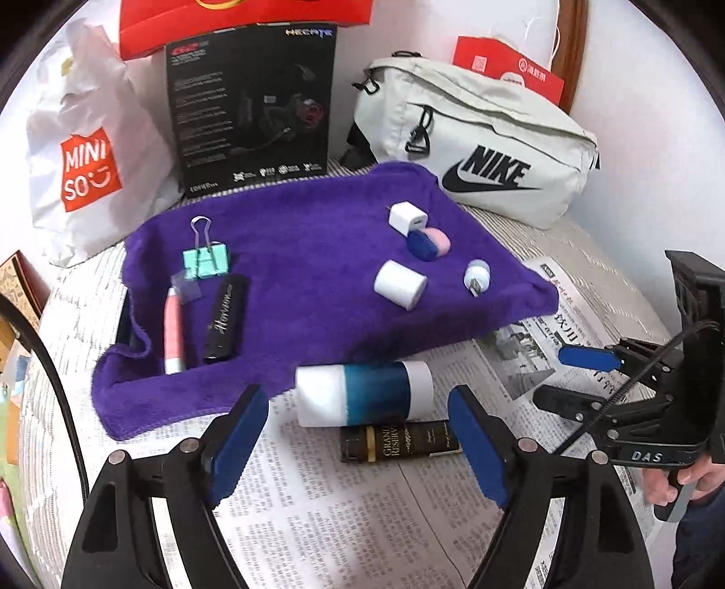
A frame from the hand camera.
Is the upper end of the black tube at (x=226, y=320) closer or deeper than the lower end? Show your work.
Ends: upper (x=236, y=273); lower (x=218, y=366)
Axis, lower to upper (right, down, forward): (-0.13, -0.75, 0.65)
Result: Deeper

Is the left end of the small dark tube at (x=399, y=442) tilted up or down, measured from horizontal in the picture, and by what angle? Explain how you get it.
Ends: left (x=340, y=445); right (x=458, y=434)
Result: Down by 5°

